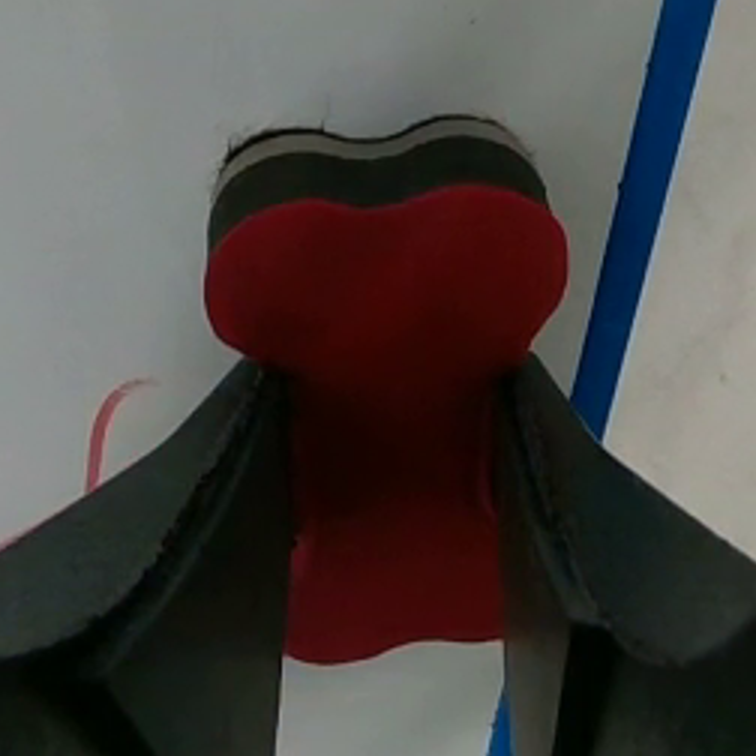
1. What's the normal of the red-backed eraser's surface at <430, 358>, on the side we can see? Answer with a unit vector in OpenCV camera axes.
(0.01, 0.51, -0.86)
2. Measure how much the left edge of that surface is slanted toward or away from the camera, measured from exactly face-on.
Toward by 3°.
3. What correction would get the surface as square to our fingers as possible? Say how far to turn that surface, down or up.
Turn it down by 26°.
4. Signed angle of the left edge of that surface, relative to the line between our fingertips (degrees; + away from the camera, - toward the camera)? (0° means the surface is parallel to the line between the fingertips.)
-4
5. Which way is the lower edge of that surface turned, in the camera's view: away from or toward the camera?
Away.
